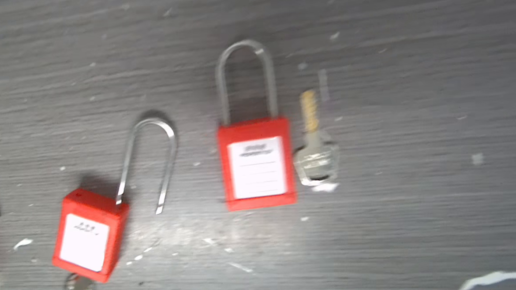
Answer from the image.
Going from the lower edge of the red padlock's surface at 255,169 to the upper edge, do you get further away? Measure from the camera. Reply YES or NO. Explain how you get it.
Normal (right, down, forward): x=0.08, y=0.21, z=-0.97
Result: NO
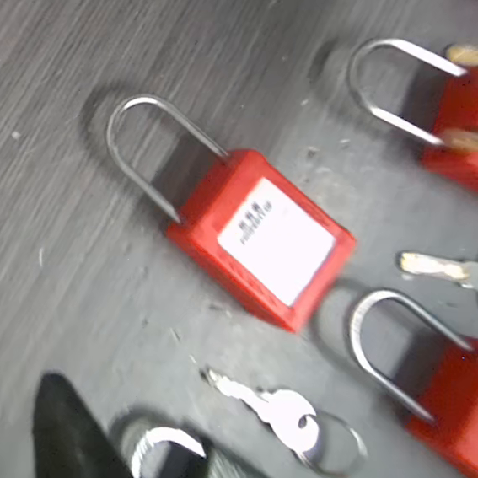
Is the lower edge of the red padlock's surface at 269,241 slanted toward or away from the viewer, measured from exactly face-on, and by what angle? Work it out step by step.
Normal (right, down, forward): x=0.48, y=0.06, z=-0.88
Result: away from the viewer by 4 degrees
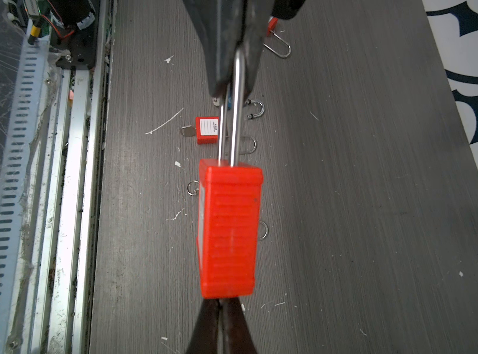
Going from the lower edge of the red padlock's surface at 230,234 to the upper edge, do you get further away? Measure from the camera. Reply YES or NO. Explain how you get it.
Normal (right, down, forward): x=0.20, y=0.12, z=-0.97
Result: NO
